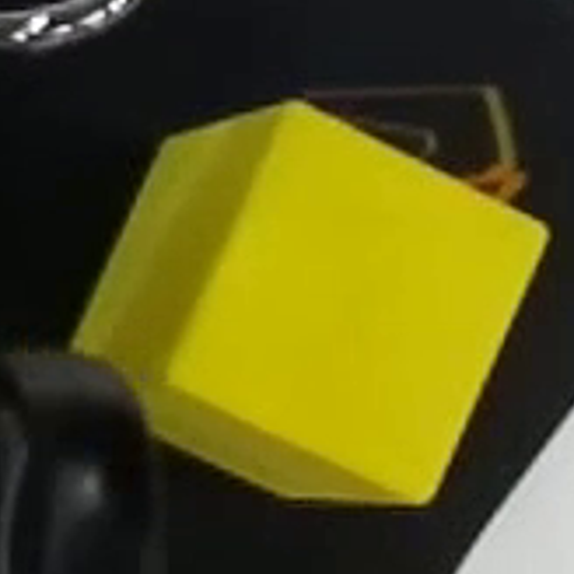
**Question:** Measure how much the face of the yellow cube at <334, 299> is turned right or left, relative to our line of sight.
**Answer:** right by 27 degrees

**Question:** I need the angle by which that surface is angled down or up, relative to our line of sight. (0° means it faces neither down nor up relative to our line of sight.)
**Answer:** up by 1 degree

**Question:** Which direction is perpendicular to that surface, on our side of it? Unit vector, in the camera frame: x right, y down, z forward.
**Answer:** (0.43, -0.02, -0.90)

